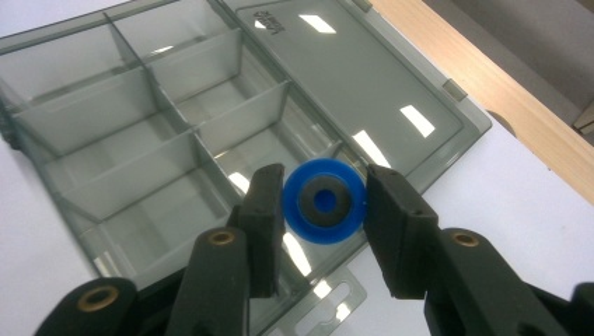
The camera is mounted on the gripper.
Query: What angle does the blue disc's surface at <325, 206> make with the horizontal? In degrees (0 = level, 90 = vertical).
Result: 27°
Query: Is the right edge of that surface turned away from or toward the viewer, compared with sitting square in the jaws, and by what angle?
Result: Toward by 3°
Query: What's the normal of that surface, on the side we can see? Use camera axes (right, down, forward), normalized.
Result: (-0.04, -0.01, -1.00)
